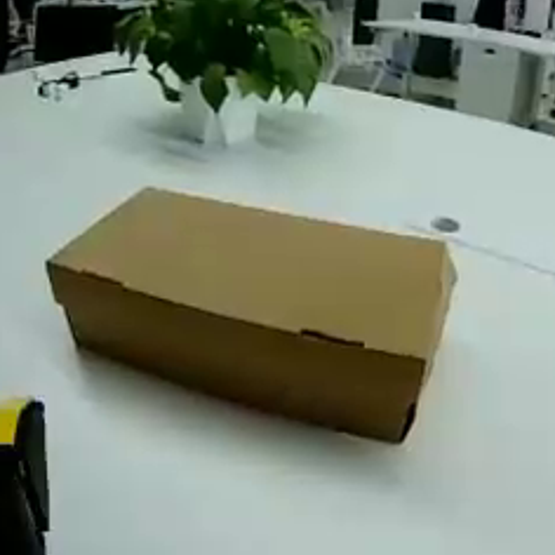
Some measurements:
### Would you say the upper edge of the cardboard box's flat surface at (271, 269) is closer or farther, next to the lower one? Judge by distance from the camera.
farther

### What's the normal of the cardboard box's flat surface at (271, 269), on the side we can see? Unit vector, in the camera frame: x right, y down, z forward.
[0.00, -0.82, -0.57]

